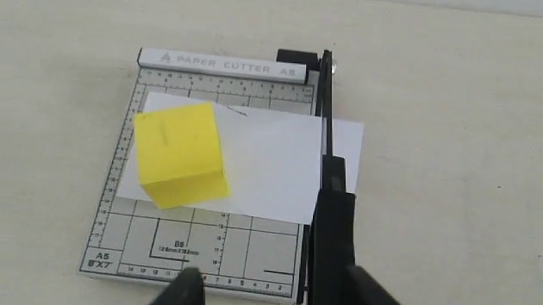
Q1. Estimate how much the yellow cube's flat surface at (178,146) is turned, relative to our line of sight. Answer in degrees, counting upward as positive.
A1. 28

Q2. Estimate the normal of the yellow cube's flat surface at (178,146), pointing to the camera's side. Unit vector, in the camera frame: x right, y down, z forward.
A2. [-0.01, -0.46, -0.89]

